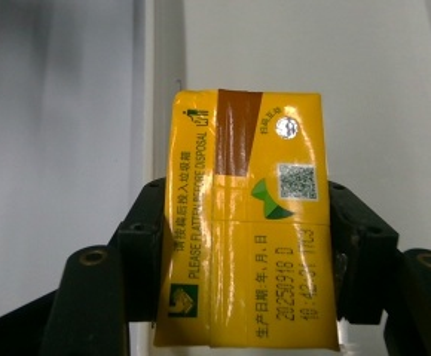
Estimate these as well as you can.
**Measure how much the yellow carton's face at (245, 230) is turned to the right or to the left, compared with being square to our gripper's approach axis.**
left by 3°

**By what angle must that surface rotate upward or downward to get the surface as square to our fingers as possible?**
turn it down by 34°

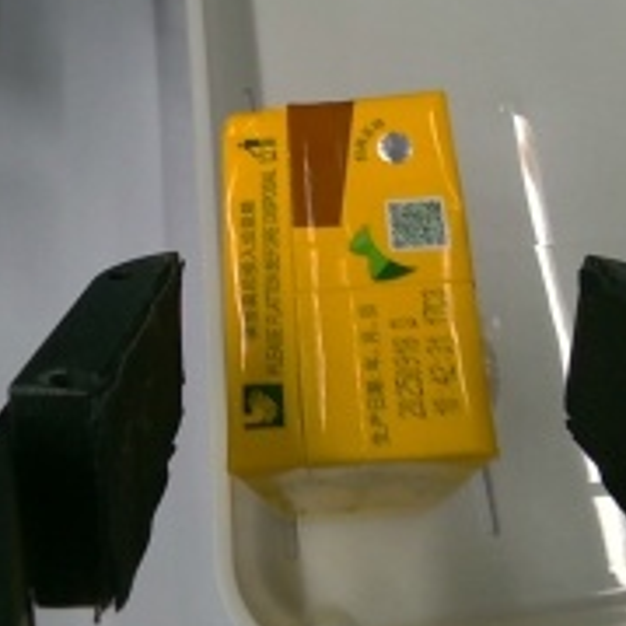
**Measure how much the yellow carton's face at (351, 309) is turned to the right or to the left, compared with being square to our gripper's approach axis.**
left by 4°

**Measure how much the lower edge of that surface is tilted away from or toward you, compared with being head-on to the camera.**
toward by 19°

